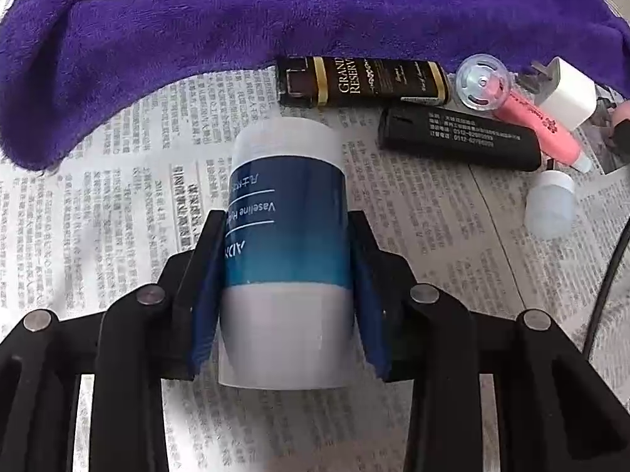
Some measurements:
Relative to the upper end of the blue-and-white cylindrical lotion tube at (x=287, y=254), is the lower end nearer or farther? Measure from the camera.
Nearer.
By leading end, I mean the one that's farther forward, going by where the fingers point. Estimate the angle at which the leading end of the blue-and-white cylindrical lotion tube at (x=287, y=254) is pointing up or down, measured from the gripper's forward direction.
44 deg up.
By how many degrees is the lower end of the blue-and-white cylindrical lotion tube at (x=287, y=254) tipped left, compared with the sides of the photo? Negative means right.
0
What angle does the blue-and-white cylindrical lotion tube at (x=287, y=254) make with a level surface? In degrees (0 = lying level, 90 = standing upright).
2 deg.
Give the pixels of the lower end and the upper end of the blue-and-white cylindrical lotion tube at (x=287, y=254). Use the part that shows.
(x=288, y=389) and (x=286, y=117)
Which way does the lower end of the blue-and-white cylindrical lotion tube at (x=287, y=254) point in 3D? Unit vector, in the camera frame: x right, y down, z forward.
[0.03, 0.97, -0.24]
